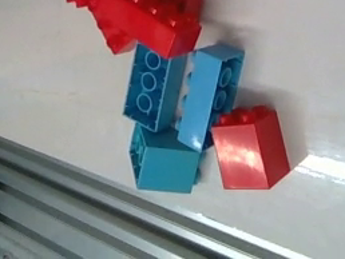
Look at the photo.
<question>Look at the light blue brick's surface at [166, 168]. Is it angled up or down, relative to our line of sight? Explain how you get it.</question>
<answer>Normal (right, down, forward): x=0.20, y=0.45, z=-0.87
Result: down</answer>
